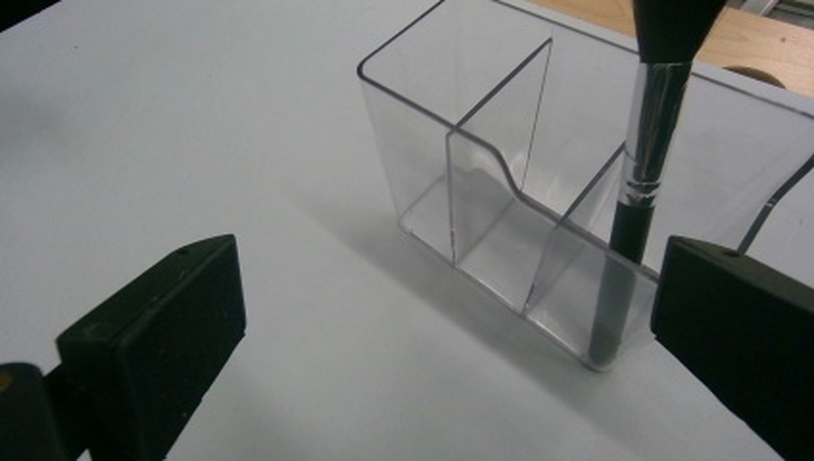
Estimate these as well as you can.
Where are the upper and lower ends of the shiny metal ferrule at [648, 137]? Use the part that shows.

[664, 62] and [634, 206]

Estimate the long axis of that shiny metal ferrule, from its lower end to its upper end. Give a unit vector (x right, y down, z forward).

[-0.07, -0.88, -0.47]

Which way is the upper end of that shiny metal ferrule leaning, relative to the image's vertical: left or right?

right

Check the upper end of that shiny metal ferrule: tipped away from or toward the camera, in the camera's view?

toward the camera

